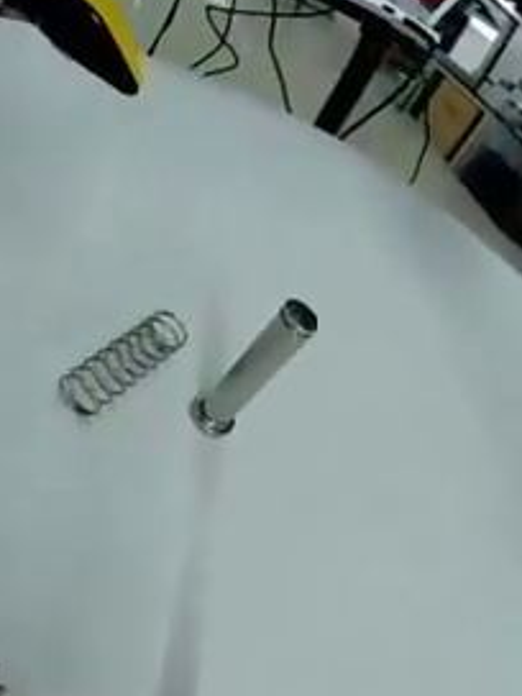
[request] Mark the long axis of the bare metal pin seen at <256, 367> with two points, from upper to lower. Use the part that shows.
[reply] <309, 306> and <200, 428>
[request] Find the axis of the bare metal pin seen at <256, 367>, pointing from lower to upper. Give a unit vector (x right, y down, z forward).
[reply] (0.48, -0.54, -0.70)
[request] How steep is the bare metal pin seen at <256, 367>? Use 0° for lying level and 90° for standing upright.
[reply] 80 degrees
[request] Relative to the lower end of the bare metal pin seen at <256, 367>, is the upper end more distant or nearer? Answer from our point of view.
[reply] nearer
